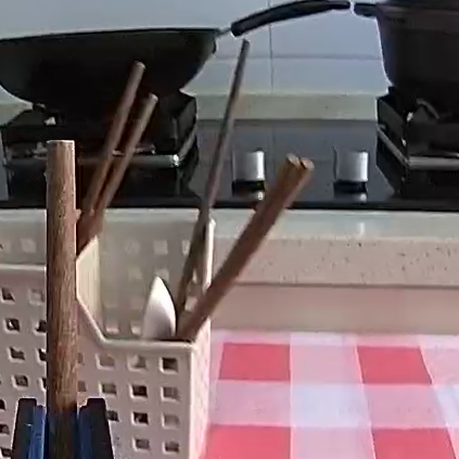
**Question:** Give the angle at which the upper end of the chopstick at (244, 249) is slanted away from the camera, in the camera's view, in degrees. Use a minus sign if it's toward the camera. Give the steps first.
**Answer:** Ends: upper (305, 157); lower (181, 341)
Axis, lower to upper (right, down, forward): (0.39, -0.62, -0.68)
Result: -45

